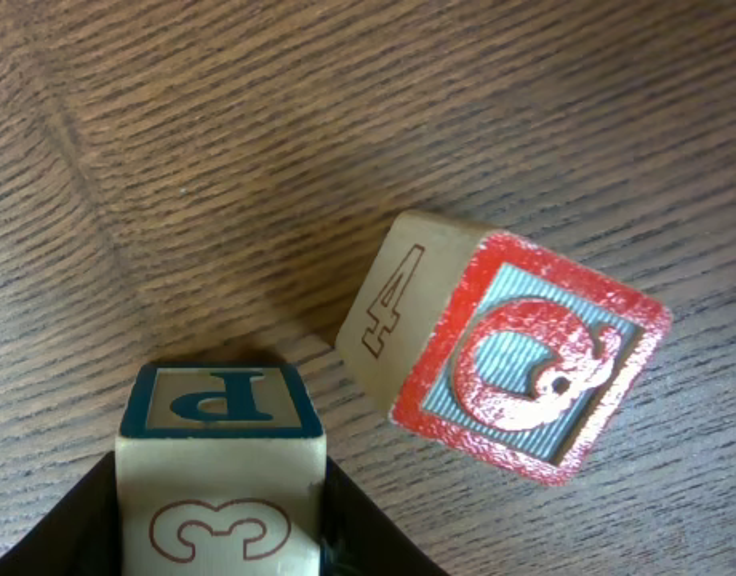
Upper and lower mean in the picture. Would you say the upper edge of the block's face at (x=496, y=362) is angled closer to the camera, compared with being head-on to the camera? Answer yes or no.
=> Yes.
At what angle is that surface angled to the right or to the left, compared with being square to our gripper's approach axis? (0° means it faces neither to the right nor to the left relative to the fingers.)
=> To the right by 1 degree.
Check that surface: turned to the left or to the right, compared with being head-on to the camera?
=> To the right.
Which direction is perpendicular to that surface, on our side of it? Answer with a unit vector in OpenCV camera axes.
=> x=0.28, y=0.23, z=-0.93
